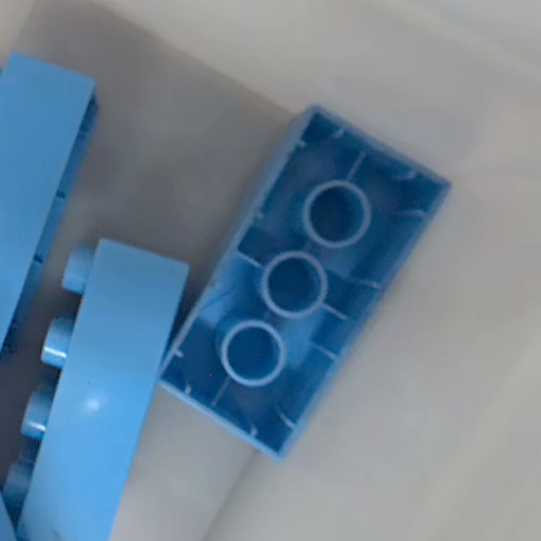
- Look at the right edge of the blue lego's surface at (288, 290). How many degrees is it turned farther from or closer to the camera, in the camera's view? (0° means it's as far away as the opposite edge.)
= 5° farther.
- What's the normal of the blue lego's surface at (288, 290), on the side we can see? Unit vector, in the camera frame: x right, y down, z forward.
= [0.07, 0.01, -1.00]
